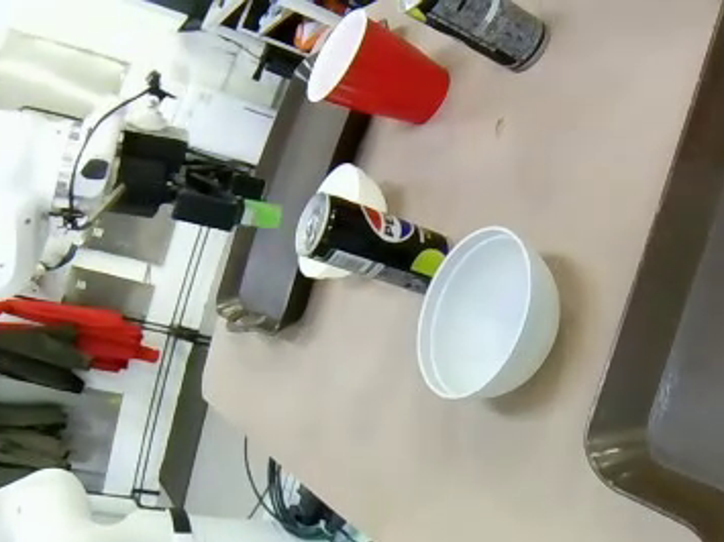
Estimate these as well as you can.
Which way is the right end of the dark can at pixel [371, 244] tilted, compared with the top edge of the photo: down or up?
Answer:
Down
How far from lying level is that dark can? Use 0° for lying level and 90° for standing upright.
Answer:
89 degrees
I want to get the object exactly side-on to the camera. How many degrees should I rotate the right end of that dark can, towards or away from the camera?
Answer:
Turn it towards the camera by 26 degrees
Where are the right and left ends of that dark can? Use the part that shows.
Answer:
[441, 269] and [300, 219]
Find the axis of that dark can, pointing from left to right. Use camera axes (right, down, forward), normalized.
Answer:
[0.85, 0.29, 0.43]
